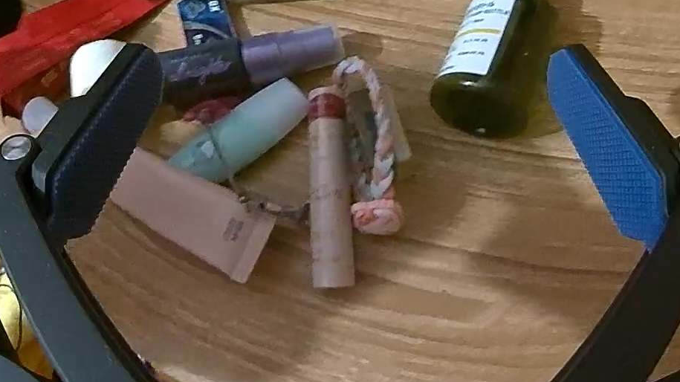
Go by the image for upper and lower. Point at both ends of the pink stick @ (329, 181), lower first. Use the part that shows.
(333, 289) and (326, 71)
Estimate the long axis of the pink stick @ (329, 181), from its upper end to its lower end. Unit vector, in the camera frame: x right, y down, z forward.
x=0.03, y=0.98, z=-0.21
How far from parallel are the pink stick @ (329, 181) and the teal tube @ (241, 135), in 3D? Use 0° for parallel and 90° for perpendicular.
49°
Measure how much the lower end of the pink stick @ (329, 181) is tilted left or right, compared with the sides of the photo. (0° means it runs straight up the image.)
2° right
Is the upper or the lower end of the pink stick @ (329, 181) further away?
the upper end
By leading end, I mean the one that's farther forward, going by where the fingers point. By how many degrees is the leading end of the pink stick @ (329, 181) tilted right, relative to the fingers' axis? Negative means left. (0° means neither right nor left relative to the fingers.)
-3
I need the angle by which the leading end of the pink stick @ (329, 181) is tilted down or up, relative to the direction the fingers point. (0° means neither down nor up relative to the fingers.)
30° up
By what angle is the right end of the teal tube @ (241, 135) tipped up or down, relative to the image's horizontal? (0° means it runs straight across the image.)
37° up
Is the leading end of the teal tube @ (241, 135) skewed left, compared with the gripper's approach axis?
nope
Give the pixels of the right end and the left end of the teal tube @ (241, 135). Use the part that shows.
(301, 90) and (181, 179)
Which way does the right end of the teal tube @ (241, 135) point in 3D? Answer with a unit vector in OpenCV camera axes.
x=0.73, y=-0.67, z=0.11
